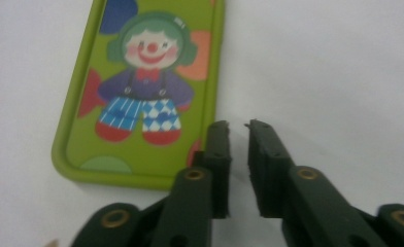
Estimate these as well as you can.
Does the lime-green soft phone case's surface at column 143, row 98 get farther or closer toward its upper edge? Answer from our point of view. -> farther
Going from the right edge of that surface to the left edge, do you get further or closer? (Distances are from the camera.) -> further
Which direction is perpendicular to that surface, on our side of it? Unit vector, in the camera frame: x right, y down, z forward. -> [-0.08, -0.24, -0.97]
